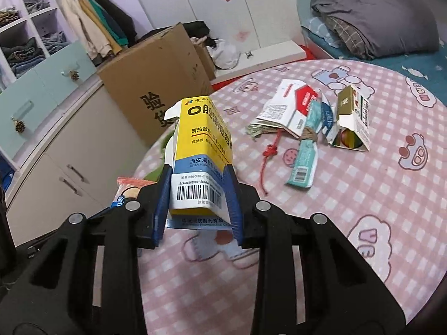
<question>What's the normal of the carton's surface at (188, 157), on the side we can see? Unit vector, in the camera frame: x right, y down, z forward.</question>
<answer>[-0.16, -0.46, -0.88]</answer>
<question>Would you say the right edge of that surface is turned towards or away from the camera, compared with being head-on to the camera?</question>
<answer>Towards</answer>
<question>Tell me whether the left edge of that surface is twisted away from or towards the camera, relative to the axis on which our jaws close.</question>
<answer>Away</answer>
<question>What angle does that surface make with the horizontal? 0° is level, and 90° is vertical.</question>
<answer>14°</answer>
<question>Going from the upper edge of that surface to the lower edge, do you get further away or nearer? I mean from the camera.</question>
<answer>Nearer</answer>
